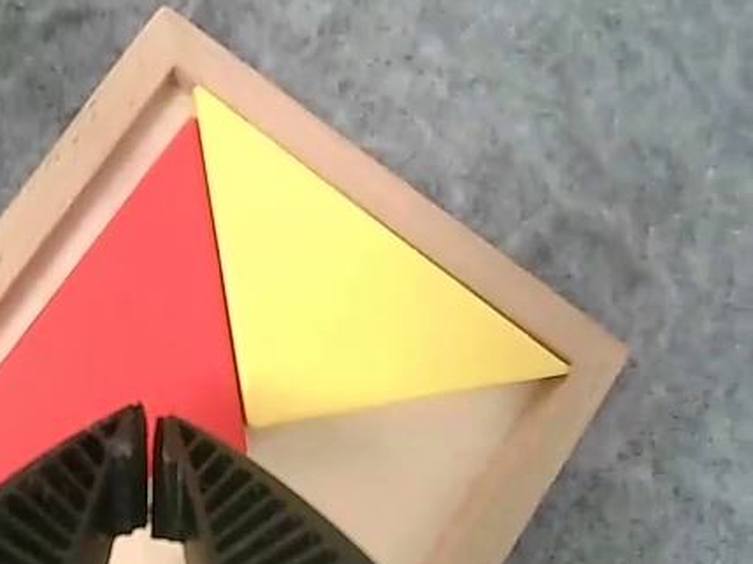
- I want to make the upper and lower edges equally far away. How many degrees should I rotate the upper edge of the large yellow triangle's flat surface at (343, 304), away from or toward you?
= Turn it toward me by 5°.
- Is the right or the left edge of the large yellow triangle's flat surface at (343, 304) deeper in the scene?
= The right edge.
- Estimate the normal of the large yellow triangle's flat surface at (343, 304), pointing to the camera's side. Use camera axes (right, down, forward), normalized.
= [0.37, -0.10, -0.93]
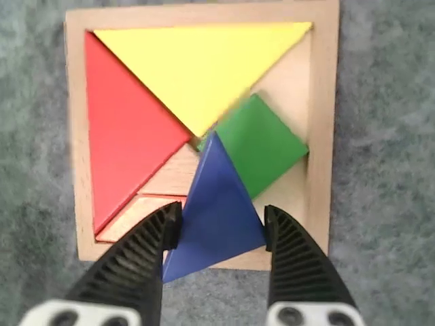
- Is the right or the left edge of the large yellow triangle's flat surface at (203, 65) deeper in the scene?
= The left edge.
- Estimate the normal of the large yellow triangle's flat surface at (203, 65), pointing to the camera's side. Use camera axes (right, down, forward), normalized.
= [-0.17, 0.11, -0.98]
